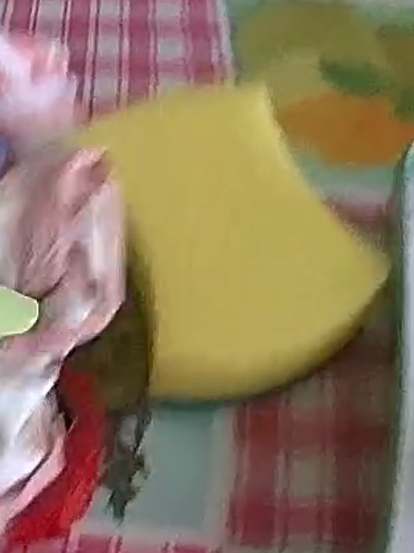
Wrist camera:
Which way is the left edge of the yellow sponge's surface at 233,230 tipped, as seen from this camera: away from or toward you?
Toward.
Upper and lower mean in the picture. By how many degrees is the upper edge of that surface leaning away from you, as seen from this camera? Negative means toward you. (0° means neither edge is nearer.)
38
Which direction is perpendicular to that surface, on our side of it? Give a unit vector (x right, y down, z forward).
(0.12, -0.56, -0.82)
